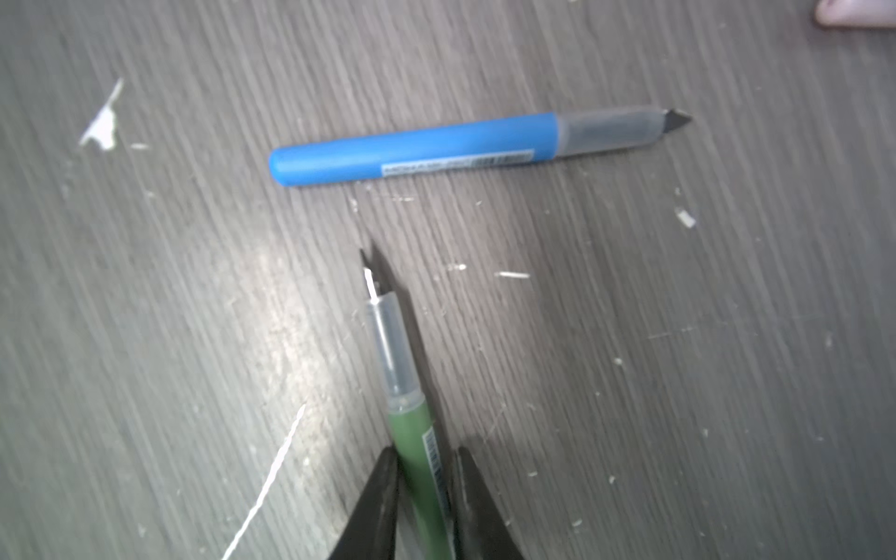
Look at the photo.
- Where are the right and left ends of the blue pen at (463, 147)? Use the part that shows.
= (692, 118) and (269, 171)
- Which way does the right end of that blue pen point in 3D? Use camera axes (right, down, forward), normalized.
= x=0.99, y=-0.13, z=0.09
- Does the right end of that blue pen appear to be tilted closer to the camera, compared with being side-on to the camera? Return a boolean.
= False
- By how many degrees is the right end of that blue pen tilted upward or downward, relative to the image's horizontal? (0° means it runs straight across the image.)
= 7° up.
